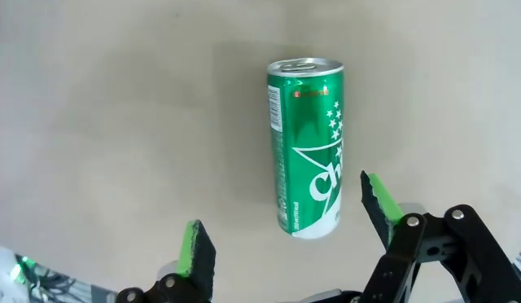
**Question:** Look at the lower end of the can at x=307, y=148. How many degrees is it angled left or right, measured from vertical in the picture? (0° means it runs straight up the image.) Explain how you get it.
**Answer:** Ends: lower x=310, y=238; upper x=301, y=58
Result: Right by 3 deg.

